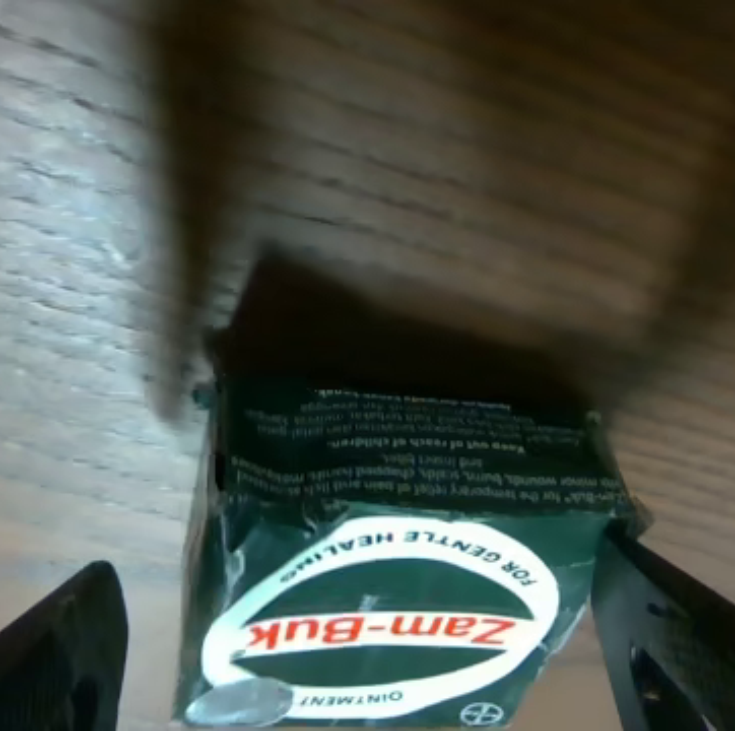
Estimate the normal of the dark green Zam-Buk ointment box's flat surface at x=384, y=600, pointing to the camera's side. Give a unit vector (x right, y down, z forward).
[0.17, 0.51, -0.84]
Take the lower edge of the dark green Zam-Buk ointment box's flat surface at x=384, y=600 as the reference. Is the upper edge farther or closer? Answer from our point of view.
closer
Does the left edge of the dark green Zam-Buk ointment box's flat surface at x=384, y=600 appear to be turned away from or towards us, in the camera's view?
towards
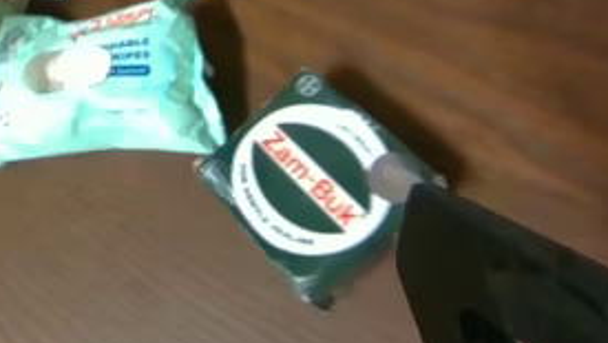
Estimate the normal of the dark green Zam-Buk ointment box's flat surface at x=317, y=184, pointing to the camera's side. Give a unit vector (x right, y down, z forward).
[-0.19, -0.26, -0.95]
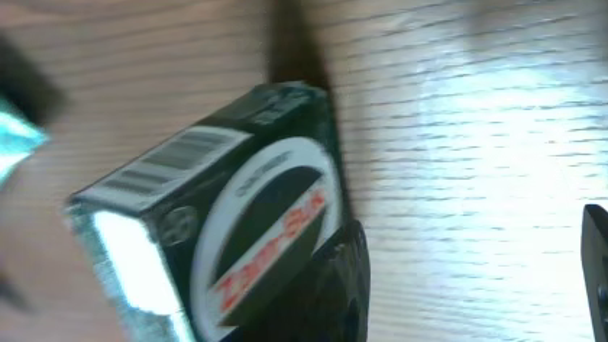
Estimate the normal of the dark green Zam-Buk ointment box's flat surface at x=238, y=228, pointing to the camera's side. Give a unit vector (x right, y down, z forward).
[0.80, 0.13, -0.58]
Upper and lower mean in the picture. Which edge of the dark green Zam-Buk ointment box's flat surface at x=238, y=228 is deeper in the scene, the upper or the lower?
lower
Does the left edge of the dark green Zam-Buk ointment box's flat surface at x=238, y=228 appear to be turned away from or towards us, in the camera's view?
towards
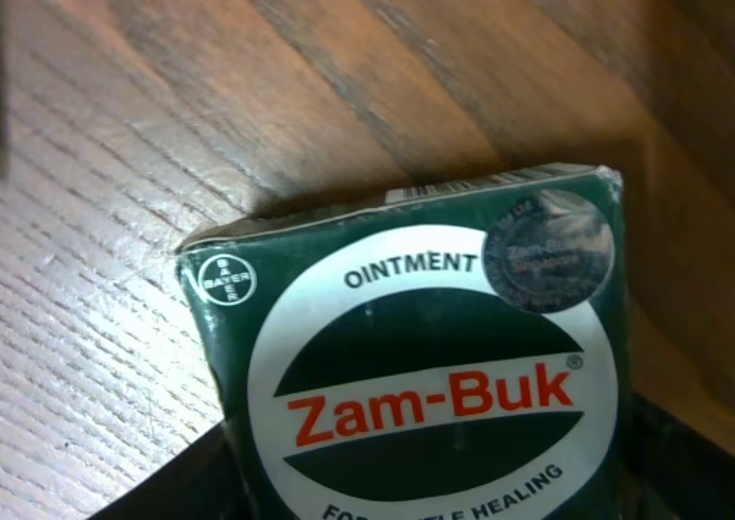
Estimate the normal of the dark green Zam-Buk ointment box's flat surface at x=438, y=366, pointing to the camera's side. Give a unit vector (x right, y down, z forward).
[-0.07, 0.16, -0.98]
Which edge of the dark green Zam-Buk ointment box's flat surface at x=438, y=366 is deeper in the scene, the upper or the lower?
lower
